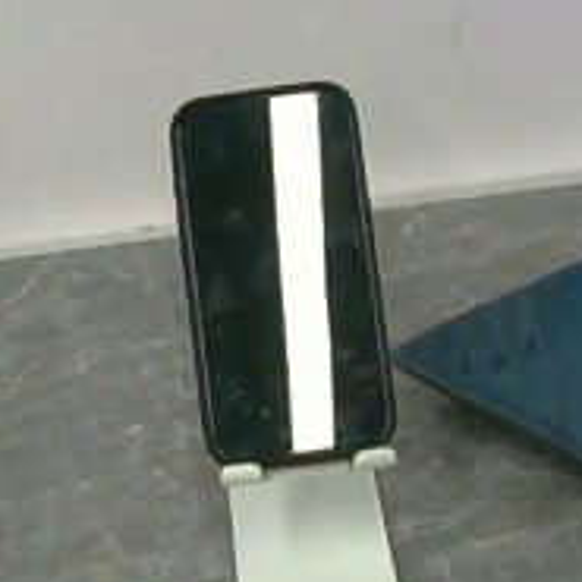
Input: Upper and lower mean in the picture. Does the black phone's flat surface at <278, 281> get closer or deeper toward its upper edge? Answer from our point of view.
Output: Deeper
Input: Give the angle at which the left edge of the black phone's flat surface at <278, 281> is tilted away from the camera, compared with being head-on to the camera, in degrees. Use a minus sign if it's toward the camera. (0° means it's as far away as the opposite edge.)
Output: 1
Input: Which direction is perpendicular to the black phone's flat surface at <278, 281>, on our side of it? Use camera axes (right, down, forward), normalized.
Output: [-0.02, -0.19, -0.98]
